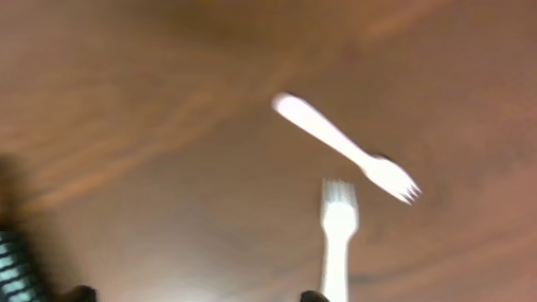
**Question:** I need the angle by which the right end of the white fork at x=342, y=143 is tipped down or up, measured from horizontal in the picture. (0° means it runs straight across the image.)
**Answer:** Down by 36 deg.

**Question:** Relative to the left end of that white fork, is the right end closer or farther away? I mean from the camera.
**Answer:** Farther away.

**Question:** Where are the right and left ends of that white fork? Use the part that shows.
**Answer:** x=415, y=197 and x=276, y=95

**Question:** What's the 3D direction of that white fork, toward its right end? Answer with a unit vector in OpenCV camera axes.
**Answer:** [0.80, 0.60, 0.07]

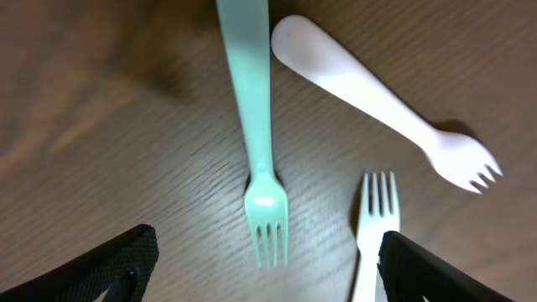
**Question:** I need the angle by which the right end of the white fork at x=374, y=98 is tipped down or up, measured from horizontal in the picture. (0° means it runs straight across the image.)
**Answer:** Down by 36 deg.

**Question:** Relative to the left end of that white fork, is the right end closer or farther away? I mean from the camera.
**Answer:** Farther away.

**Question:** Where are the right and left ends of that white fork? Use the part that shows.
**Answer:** x=491, y=183 and x=275, y=27

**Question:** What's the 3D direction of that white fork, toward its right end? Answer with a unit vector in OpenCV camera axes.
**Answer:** [0.83, 0.48, 0.27]

